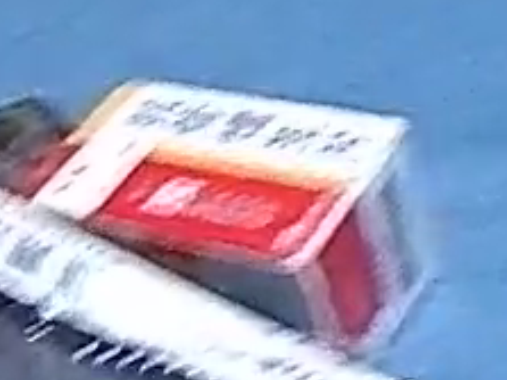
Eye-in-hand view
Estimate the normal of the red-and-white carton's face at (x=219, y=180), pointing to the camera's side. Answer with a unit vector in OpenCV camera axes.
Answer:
x=-0.21, y=-0.77, z=-0.60
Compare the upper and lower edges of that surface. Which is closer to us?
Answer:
Lower.
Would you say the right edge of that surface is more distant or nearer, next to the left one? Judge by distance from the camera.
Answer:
Nearer.
